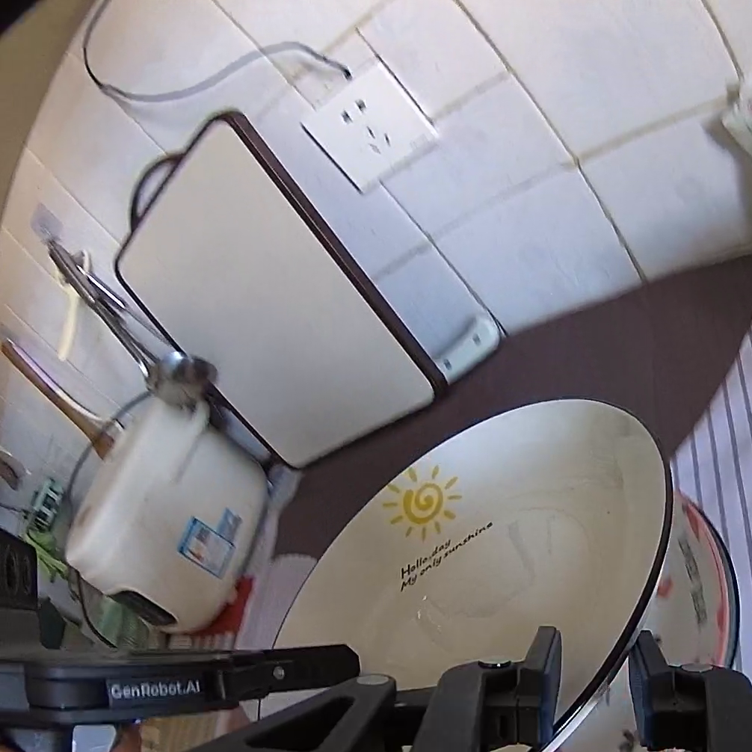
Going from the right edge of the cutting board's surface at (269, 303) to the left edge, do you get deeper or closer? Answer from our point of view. Deeper.
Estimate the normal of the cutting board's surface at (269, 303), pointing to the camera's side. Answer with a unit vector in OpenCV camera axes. (-0.40, 0.58, -0.72)
